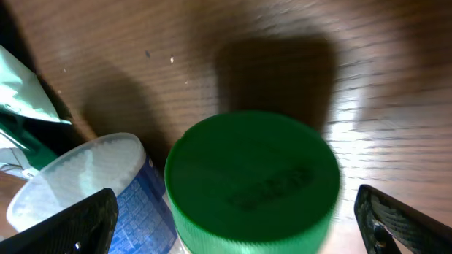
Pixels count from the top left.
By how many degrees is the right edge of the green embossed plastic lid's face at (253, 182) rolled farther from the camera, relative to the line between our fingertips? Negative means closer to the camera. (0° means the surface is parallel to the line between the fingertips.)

-4

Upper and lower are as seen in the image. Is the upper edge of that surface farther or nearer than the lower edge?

farther

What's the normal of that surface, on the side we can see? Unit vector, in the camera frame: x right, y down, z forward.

[-0.08, -0.68, -0.73]

